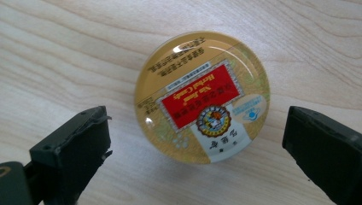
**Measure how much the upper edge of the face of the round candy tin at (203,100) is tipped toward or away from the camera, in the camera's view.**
13 degrees toward

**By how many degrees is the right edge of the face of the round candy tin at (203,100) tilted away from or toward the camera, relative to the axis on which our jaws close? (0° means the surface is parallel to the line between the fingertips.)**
2 degrees away

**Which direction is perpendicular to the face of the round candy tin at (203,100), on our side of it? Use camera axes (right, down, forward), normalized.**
(0.04, 0.23, -0.97)

